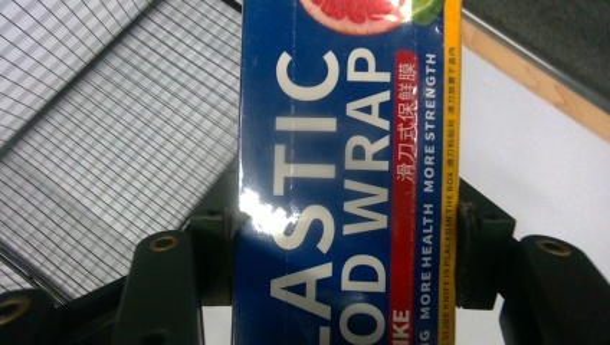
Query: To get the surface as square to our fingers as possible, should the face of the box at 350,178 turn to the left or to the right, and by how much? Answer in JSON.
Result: {"turn": "none", "degrees": 0}
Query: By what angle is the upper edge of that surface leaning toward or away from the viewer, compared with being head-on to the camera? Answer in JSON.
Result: {"direction": "away", "degrees": 1}
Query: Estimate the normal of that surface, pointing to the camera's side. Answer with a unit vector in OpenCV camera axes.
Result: (0.00, -0.03, -1.00)
